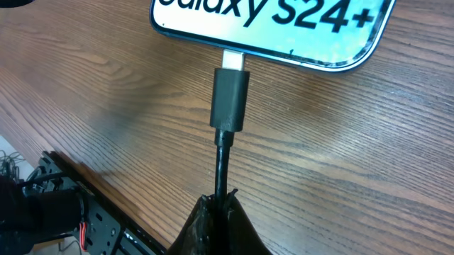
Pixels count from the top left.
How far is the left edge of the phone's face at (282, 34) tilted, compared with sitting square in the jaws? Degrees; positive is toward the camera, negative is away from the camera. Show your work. Normal (right, down, forward): [-0.42, 0.01, -0.91]
Line between the fingertips: [1.00, 0.01, 0.00]
Result: -25
